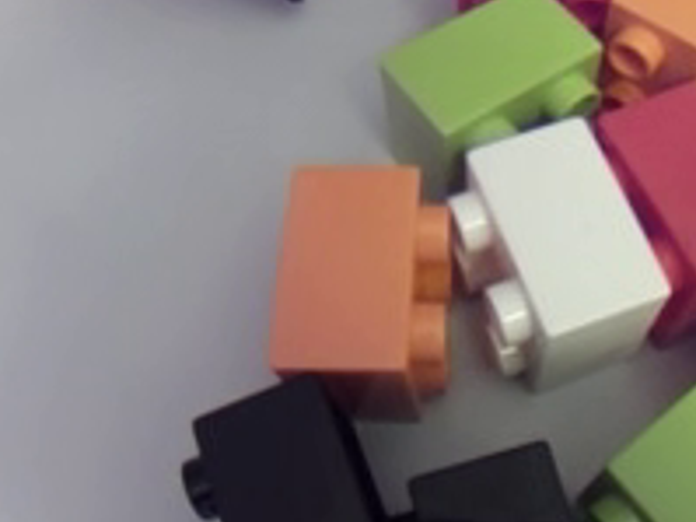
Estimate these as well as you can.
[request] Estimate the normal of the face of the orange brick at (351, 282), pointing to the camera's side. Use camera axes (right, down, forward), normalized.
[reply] x=-0.15, y=-0.40, z=-0.90
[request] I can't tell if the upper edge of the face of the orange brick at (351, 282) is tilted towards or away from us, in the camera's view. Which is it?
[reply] away from us
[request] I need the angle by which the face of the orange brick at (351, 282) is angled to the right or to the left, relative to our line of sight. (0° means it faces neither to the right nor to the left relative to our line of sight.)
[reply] to the left by 9°
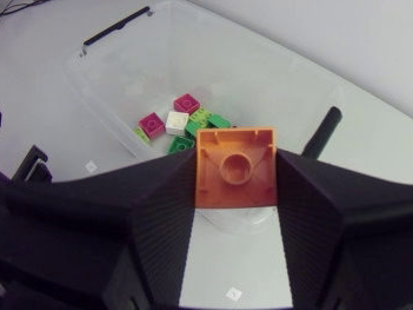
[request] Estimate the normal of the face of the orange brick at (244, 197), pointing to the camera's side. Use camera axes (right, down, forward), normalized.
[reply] x=-0.12, y=-0.16, z=-0.98
